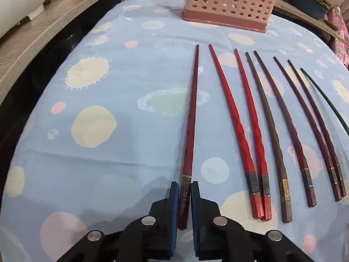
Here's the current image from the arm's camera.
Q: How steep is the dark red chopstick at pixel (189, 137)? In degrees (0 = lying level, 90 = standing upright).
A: 1°
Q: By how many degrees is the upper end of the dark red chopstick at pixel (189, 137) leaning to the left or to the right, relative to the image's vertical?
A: right by 5°
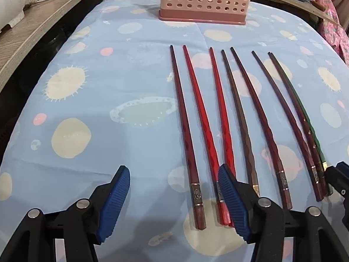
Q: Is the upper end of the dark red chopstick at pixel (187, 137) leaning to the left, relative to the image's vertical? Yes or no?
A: yes
